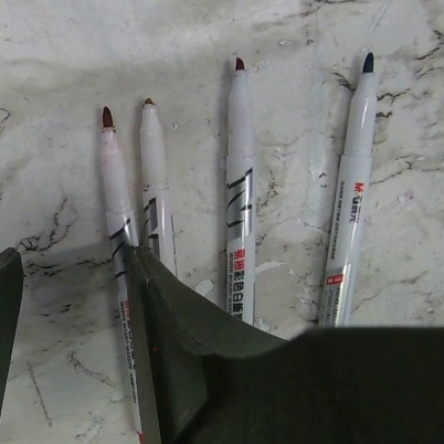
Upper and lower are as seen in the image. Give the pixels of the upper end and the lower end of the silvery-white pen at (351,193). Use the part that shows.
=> (370,53) and (331,327)
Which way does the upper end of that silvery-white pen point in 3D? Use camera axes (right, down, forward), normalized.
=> (0.08, -0.97, -0.23)
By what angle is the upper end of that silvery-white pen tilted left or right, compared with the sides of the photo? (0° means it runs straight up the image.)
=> 8 degrees right
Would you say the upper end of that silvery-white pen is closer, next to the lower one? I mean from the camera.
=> yes
